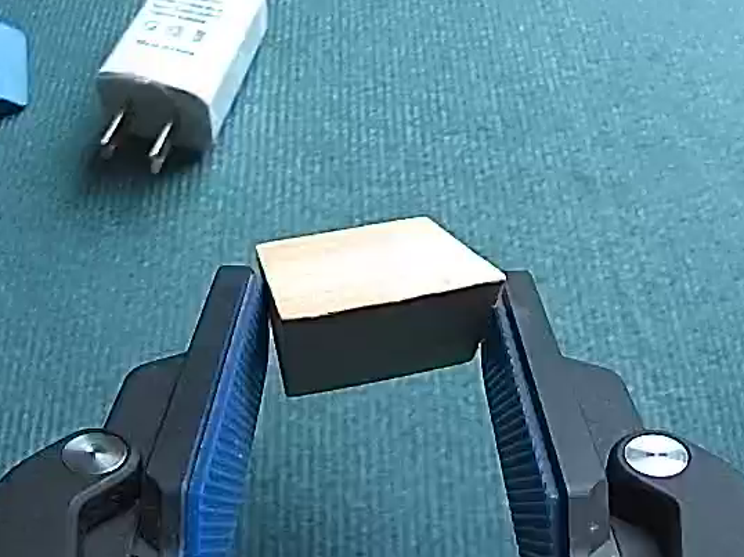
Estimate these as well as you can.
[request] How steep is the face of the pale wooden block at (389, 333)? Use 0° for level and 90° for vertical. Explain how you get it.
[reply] Normal (right, down, forward): [0.21, 0.66, -0.72]
Up: [0.01, -0.48, -0.87]
Result: 71°
